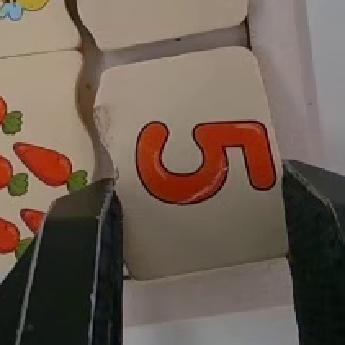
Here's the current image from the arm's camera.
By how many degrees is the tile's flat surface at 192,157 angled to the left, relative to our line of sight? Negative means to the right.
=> -2
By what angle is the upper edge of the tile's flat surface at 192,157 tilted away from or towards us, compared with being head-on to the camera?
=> away from us by 7°
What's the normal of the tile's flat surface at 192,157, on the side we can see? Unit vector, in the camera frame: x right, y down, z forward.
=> (0.01, -0.09, -1.00)
